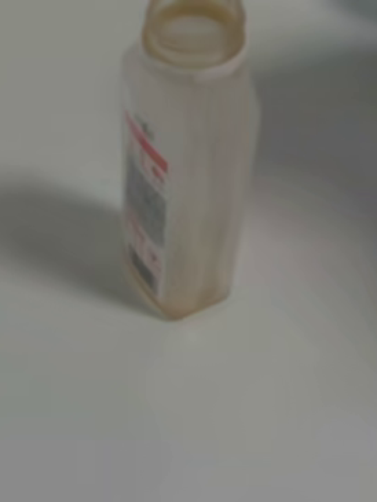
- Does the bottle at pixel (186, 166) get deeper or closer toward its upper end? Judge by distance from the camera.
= closer
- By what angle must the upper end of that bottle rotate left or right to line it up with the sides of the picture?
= turn it left by 2 deg
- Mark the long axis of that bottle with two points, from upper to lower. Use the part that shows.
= (192, 0) and (181, 318)
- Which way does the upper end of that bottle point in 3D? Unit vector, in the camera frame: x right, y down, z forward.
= [0.02, -0.70, -0.72]
